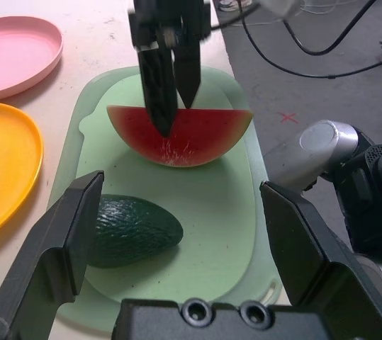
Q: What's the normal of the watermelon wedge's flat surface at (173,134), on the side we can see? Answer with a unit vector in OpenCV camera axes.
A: x=-0.06, y=0.57, z=-0.82
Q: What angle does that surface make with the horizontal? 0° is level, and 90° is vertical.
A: 71°
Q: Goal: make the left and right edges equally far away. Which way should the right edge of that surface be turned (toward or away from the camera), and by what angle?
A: Turn it 7° away from the camera
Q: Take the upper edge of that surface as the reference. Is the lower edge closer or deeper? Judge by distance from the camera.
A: Deeper
